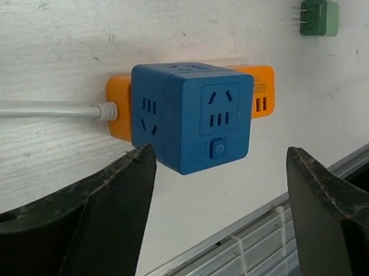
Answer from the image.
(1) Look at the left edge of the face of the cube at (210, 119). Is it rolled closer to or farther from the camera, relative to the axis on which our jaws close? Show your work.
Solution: Normal (right, down, forward): [0.57, 0.27, -0.78]
Line between the fingertips: [0.99, 0.01, -0.14]
Result: Closer
